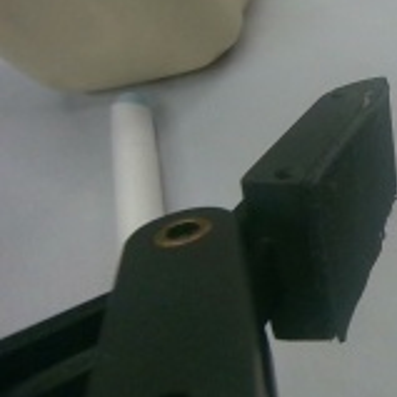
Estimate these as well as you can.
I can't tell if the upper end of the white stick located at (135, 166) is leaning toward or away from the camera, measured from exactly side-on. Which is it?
Away
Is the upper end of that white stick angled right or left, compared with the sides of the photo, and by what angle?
Left by 4°
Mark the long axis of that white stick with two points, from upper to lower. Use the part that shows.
(130, 93) and (141, 240)
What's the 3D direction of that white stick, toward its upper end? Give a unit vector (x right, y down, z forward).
(-0.13, -0.78, 0.61)
